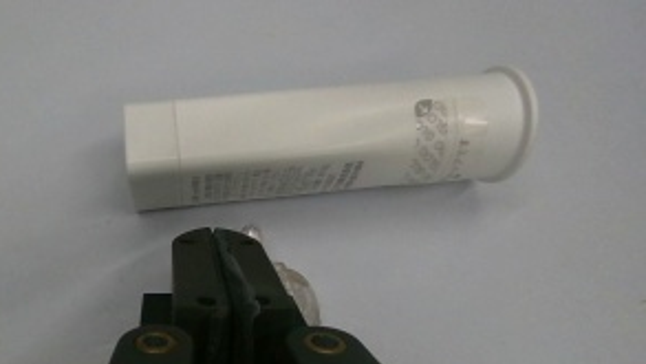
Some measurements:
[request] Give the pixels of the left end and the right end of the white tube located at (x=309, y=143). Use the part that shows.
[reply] (x=125, y=161) and (x=536, y=122)
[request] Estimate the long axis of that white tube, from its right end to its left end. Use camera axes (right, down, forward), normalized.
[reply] (-0.96, 0.07, -0.26)
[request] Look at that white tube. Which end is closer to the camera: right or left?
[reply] The left end
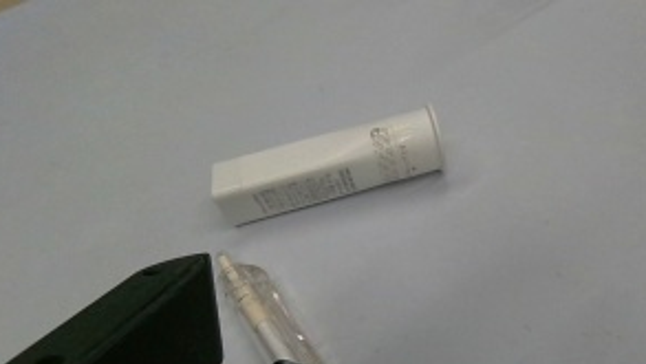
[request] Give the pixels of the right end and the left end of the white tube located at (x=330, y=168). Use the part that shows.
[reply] (x=440, y=136) and (x=214, y=202)
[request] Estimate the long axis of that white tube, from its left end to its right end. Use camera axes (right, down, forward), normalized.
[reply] (0.94, -0.28, -0.19)
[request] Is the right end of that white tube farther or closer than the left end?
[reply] Closer
